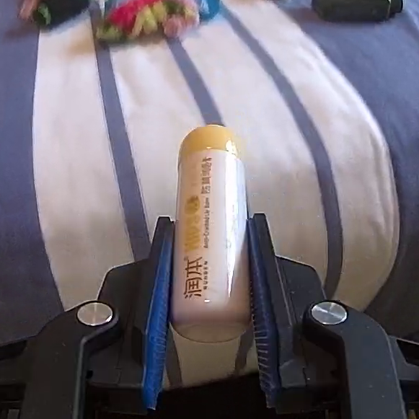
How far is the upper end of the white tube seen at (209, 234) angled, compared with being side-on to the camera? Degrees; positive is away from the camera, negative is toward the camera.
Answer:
39
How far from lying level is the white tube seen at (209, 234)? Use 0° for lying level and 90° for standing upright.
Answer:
0°
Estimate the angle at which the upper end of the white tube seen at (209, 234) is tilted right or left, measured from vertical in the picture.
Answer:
0°
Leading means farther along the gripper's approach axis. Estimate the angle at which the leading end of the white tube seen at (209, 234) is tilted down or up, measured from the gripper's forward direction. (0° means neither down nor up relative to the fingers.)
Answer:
up by 24°
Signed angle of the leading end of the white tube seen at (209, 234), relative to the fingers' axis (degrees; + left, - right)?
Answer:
0
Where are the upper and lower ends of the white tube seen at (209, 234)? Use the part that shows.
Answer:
(209, 125) and (209, 342)
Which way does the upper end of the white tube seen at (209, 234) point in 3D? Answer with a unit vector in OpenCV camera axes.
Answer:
(0.00, -0.77, 0.64)
